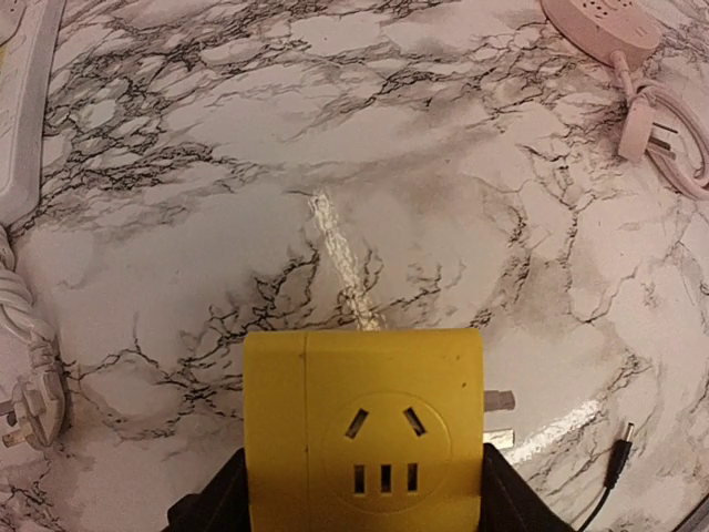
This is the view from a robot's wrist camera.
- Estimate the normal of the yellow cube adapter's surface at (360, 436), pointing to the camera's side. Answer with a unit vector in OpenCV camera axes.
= (0.00, -0.20, -0.98)
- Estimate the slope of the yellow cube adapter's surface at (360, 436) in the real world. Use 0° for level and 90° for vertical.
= 4 deg.
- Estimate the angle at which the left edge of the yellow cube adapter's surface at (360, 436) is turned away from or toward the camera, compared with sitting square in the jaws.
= Toward the camera by 2 deg.
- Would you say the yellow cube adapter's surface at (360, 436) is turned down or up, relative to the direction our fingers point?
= Up.
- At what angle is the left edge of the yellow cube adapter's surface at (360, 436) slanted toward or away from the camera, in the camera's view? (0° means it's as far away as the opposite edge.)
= Toward the camera by 1 deg.
